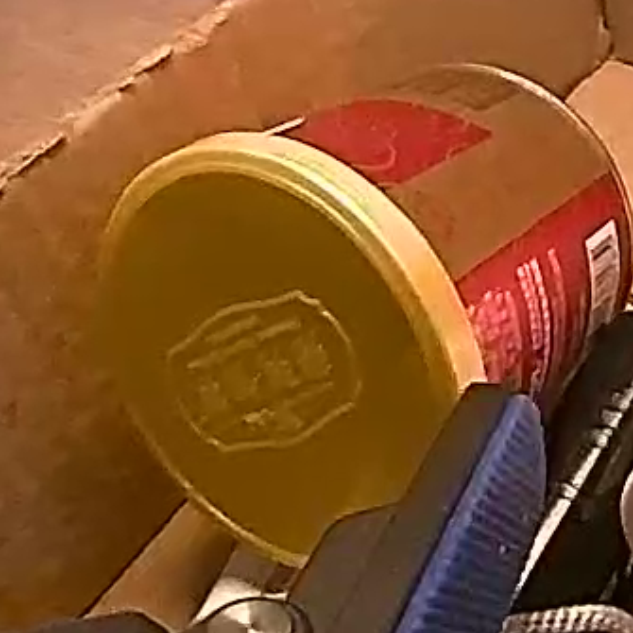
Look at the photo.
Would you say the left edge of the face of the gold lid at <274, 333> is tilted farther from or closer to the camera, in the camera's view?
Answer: farther from the camera
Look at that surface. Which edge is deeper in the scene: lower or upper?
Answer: the lower edge
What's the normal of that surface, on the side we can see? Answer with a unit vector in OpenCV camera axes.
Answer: (-0.50, 0.37, -0.78)
